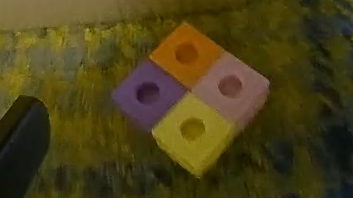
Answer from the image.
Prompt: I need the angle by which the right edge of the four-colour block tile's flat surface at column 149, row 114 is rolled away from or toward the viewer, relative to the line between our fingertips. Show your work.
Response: Normal (right, down, forward): (-0.12, -0.33, -0.94)
Line between the fingertips: (1.00, 0.01, -0.06)
Result: Toward by 4 degrees.

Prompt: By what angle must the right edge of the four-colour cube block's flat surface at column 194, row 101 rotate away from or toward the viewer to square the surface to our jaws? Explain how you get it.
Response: Normal (right, down, forward): (-0.09, -0.33, -0.94)
Line between the fingertips: (1.00, 0.01, -0.06)
Result: Turn it away from the viewer by 2 degrees.

